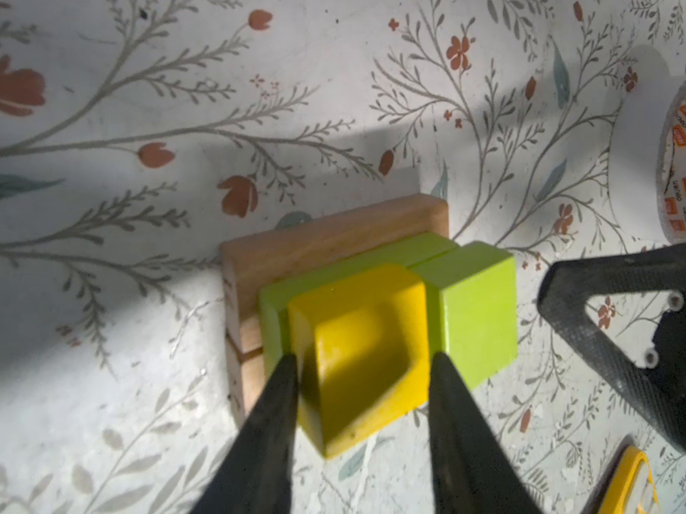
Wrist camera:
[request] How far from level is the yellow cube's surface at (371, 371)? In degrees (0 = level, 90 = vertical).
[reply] 2 deg
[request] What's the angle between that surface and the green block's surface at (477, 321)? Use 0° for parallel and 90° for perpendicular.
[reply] 2 deg
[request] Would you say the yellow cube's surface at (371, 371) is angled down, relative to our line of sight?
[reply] yes
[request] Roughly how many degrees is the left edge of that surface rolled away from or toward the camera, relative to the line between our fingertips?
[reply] toward by 33 deg
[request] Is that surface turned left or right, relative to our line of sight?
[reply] right
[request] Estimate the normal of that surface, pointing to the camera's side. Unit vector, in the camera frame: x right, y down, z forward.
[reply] [0.51, 0.25, -0.82]
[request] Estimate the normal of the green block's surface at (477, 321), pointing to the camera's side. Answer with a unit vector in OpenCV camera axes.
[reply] [0.53, 0.25, -0.81]
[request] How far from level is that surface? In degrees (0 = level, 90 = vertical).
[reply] 2 deg
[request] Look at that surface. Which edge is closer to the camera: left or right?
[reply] left
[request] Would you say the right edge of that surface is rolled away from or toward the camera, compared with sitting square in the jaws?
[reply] away
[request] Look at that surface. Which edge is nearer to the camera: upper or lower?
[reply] upper
